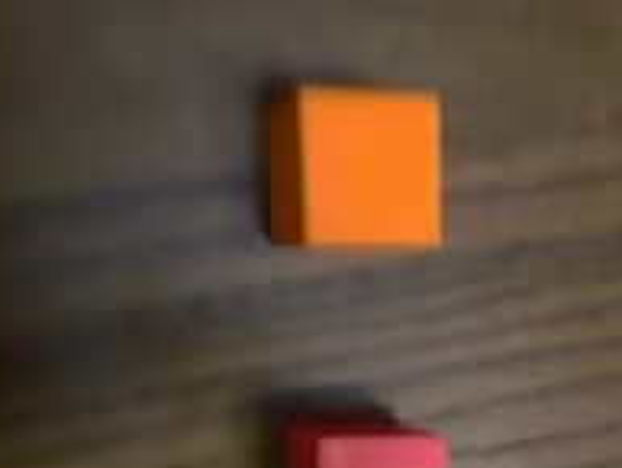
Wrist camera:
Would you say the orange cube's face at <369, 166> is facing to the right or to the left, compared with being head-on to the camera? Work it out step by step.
Normal (right, down, forward): x=0.30, y=-0.10, z=-0.95
Result: To the right
